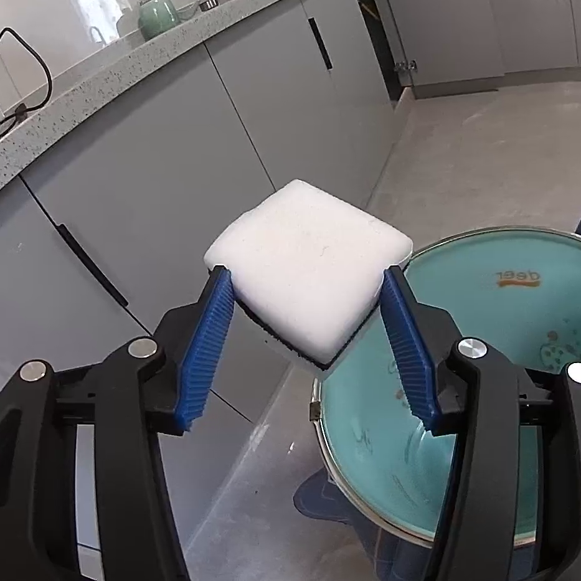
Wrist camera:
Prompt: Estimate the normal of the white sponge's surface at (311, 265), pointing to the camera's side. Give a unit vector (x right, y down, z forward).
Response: (-0.07, -0.51, -0.86)

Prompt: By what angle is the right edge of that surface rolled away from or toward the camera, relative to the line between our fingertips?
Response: Toward by 3°

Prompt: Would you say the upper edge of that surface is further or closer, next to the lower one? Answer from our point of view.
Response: Further

